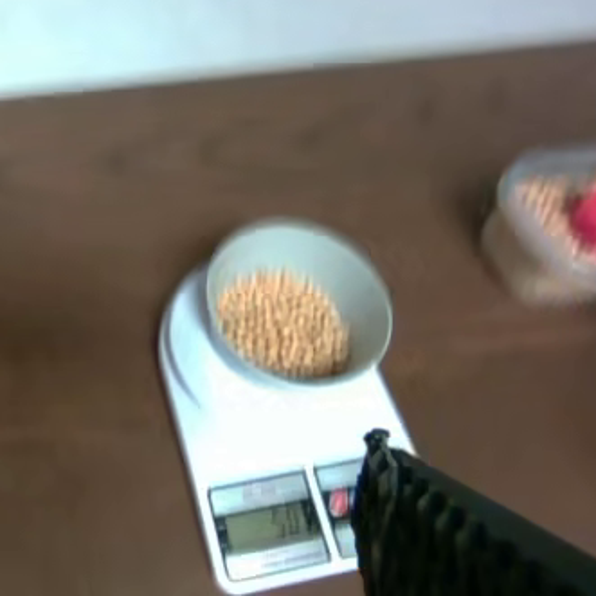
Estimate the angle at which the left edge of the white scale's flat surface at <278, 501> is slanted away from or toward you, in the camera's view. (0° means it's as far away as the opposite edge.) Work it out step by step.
Normal (right, down, forward): (0.37, -0.39, -0.84)
Result: Toward me by 20°.

